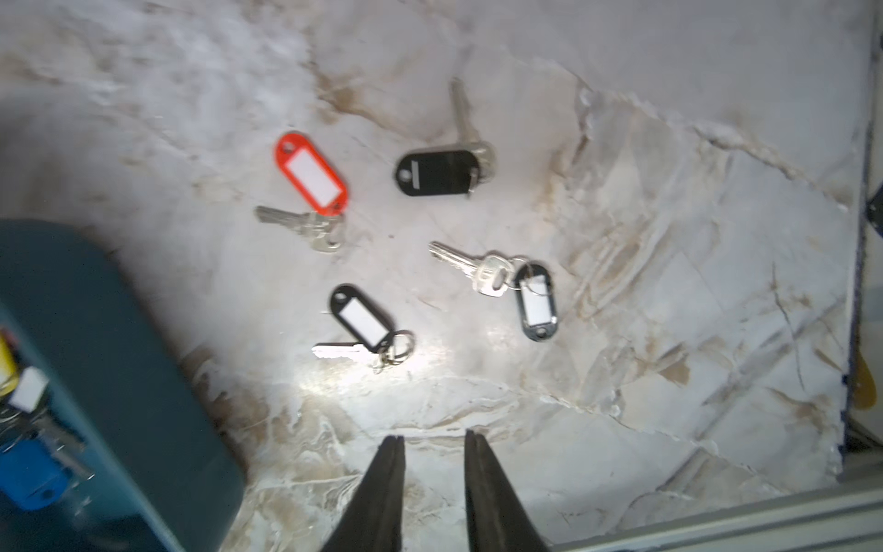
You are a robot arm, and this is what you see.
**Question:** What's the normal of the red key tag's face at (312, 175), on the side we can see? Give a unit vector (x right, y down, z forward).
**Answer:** (0.01, 0.21, -0.98)

